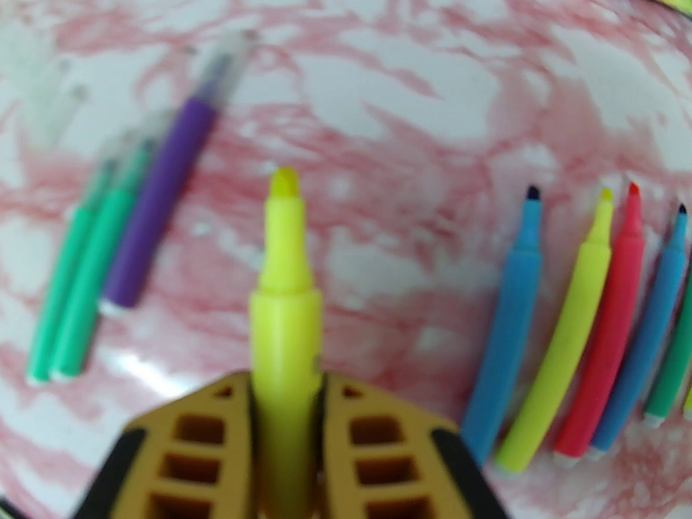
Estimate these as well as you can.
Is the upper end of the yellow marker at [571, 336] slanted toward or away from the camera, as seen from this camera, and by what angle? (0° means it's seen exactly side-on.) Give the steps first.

Ends: upper [606, 189]; lower [505, 471]
Axis, lower to upper (right, down, forward): [0.38, -0.92, 0.06]
Result: 4° away from the camera

